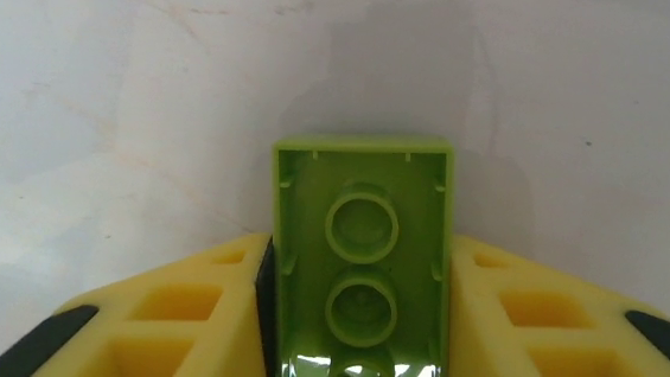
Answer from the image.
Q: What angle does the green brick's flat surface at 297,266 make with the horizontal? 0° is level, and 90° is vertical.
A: 3°
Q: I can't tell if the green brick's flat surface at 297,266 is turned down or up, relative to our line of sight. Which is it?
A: Down
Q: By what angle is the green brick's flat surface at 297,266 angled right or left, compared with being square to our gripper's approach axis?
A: 4° left
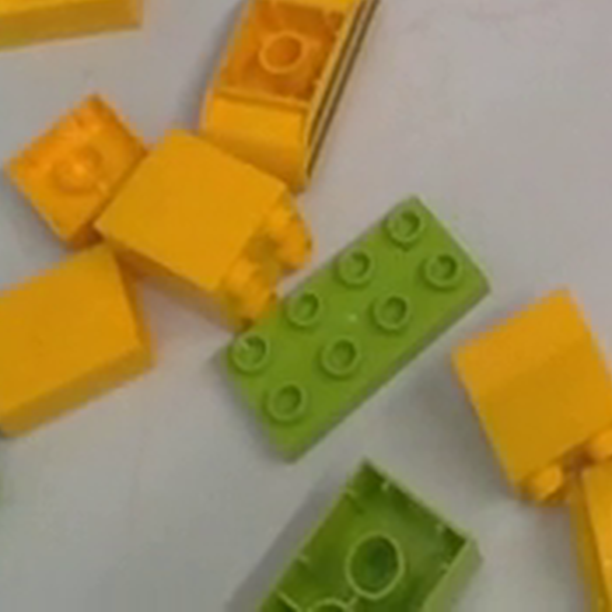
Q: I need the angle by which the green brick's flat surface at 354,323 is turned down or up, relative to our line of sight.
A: 22° up
